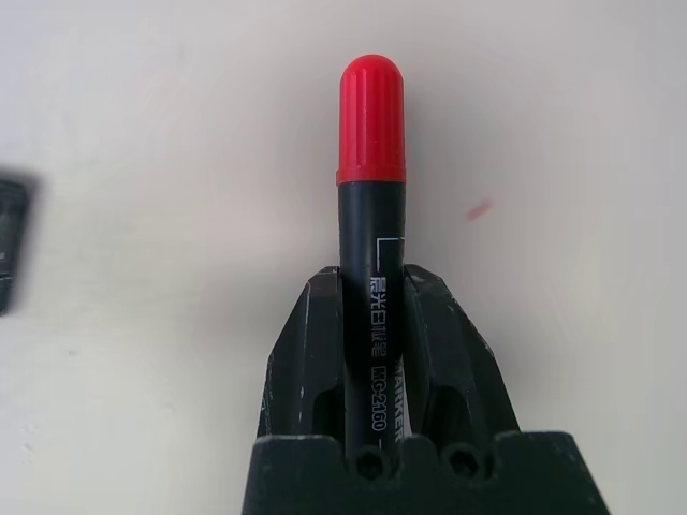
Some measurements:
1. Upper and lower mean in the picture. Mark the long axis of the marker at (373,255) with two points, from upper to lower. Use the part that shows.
(370,55) and (376,456)
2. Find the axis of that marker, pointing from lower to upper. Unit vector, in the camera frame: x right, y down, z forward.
x=-0.01, y=-1.00, z=0.02
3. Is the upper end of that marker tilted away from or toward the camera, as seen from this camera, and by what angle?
away from the camera by 1°
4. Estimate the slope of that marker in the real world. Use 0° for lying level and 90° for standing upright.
2°
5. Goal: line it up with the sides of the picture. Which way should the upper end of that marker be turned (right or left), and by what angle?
turn it right by 1°
